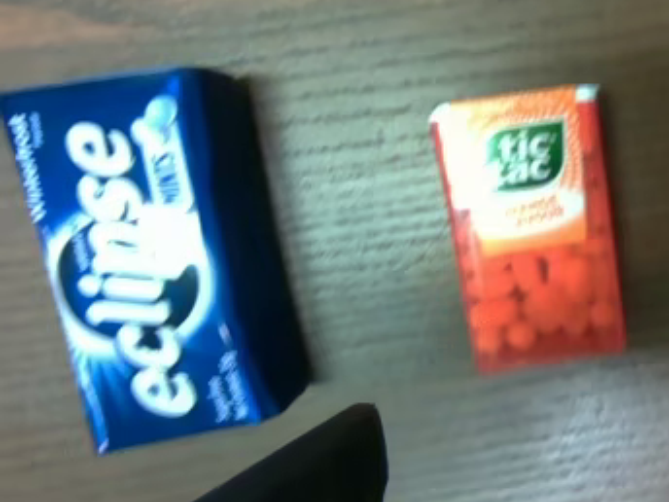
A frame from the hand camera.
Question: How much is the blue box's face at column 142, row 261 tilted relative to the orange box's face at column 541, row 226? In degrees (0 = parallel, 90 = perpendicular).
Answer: 1°

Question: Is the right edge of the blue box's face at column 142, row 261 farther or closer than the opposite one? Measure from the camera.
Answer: closer

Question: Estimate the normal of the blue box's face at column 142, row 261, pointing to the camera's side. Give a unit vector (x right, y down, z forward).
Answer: (-0.24, 0.14, -0.96)

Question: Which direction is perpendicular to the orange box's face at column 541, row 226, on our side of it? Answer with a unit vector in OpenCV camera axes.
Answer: (-0.26, 0.16, -0.95)

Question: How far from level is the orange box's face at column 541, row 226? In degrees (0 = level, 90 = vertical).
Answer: 1°

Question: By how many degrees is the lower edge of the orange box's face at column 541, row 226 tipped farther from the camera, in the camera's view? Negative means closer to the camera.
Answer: 7

